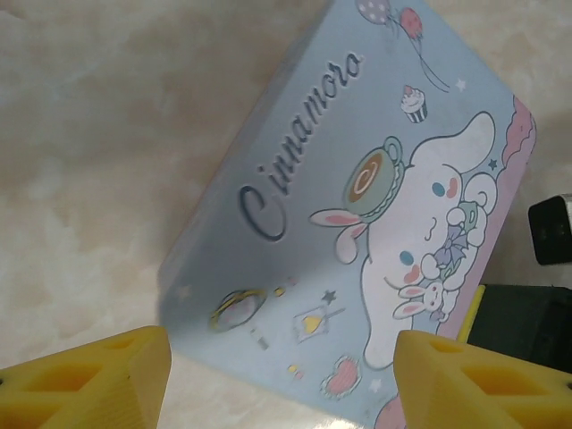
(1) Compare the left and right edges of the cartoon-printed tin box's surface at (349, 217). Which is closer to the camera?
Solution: Left.
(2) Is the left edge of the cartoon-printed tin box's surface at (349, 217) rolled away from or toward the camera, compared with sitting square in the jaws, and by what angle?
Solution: Toward by 22°.
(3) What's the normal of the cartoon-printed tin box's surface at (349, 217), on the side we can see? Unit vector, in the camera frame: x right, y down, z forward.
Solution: x=0.38, y=0.04, z=-0.92
